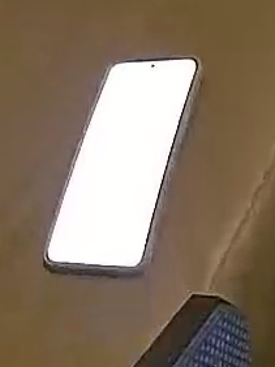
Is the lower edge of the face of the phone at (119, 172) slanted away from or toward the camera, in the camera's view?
toward

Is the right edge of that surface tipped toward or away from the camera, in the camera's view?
toward

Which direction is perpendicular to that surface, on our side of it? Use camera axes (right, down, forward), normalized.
(-0.40, -0.54, -0.74)

